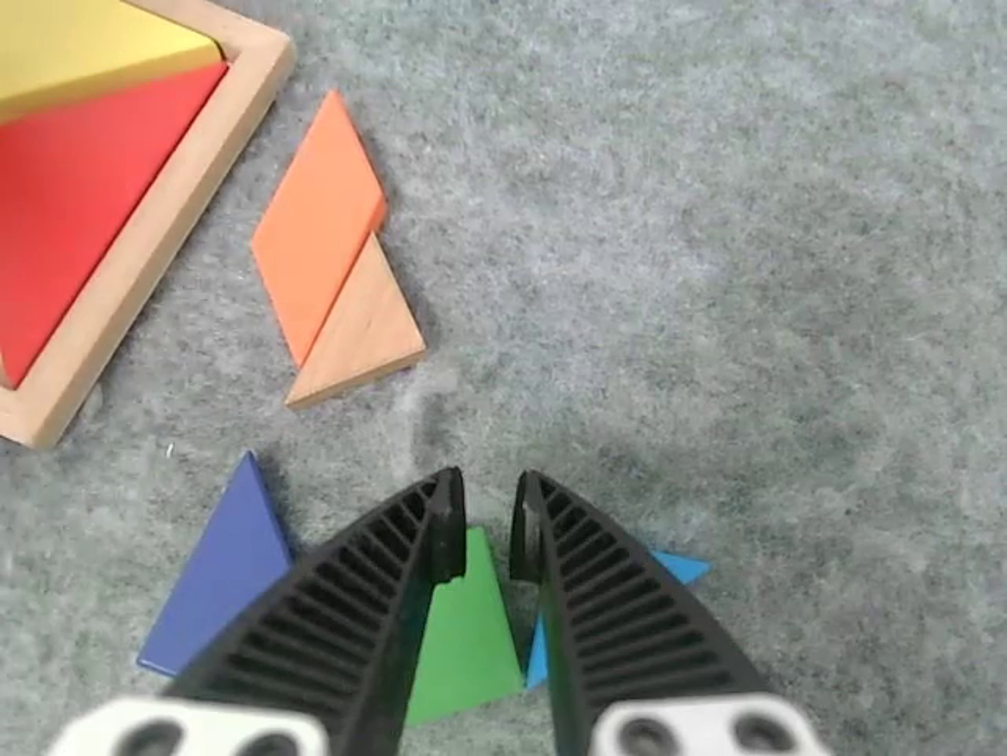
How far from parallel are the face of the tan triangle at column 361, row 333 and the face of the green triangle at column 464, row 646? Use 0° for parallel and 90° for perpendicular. 5 degrees
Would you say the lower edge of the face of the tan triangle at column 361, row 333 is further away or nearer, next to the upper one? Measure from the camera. nearer
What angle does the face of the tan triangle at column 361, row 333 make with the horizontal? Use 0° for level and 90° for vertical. 1 degree
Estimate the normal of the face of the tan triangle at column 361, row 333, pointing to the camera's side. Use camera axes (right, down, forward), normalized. x=0.02, y=-0.25, z=-0.97
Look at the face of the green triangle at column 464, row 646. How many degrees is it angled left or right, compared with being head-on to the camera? right by 3 degrees
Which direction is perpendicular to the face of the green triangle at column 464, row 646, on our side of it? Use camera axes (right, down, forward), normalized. x=0.10, y=-0.24, z=-0.97
